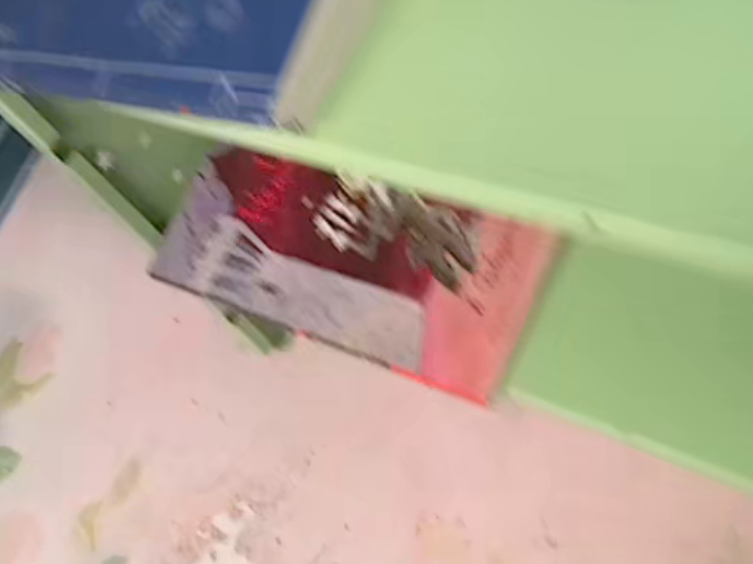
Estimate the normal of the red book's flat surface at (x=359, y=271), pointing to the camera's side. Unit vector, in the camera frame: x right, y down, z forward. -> x=-0.41, y=-0.43, z=-0.80
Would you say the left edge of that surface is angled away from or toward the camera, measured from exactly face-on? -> Away.
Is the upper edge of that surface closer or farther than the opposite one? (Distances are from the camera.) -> Farther.
